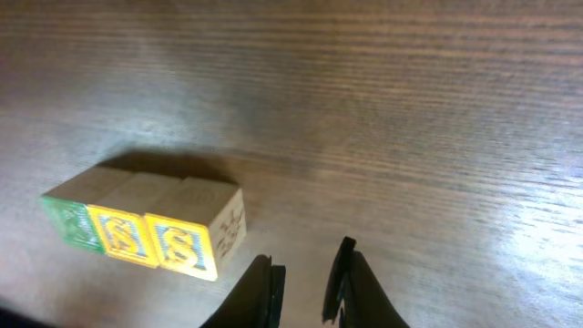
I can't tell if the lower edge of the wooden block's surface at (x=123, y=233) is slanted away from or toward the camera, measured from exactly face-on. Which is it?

Away from the camera

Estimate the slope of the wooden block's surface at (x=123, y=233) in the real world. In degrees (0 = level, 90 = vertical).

1°

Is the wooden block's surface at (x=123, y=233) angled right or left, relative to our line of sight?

Left

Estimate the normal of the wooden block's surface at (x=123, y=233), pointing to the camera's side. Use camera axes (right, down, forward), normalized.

(-0.28, 0.45, -0.85)

